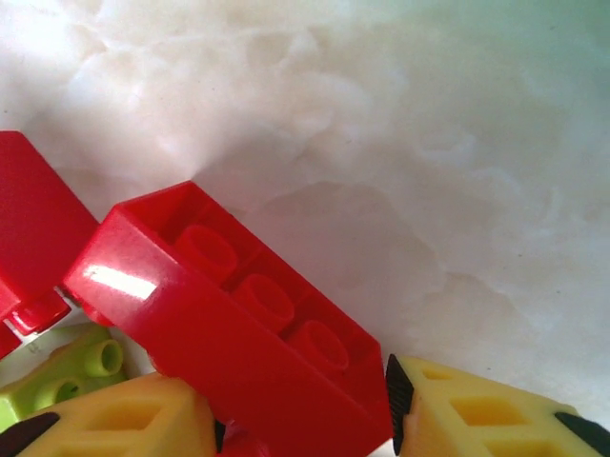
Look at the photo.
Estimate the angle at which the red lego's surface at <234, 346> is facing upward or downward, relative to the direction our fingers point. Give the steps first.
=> Normal (right, down, forward): x=-0.02, y=0.22, z=-0.97
Fingers: x=0.00, y=-0.42, z=0.91
Result: 12 degrees upward.
